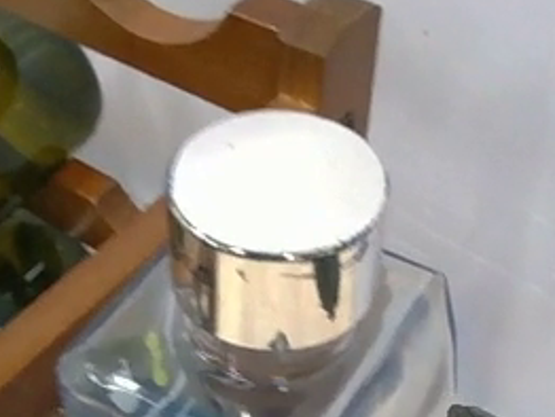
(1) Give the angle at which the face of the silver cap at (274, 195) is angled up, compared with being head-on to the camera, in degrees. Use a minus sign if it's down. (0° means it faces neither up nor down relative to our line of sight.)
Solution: 46
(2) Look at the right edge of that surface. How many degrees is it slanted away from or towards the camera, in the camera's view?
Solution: 4 deg away from the camera
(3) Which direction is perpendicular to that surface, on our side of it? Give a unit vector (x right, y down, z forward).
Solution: (0.05, -0.70, -0.71)
